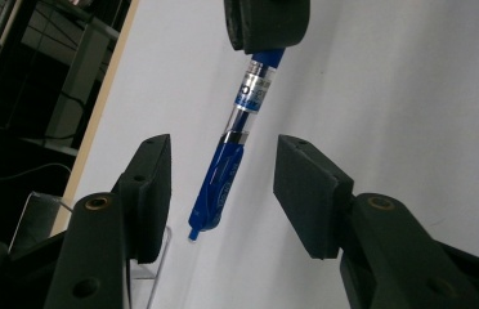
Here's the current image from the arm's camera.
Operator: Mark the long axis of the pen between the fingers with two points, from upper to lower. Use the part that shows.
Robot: [271, 45] and [194, 241]
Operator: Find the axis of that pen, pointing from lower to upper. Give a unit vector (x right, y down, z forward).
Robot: x=0.36, y=-0.90, z=-0.26
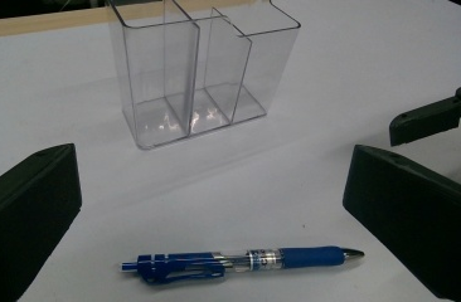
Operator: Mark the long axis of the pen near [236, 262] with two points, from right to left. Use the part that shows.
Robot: [362, 252] and [121, 271]
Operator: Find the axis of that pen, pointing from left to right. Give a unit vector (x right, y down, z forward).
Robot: x=0.97, y=-0.02, z=0.25
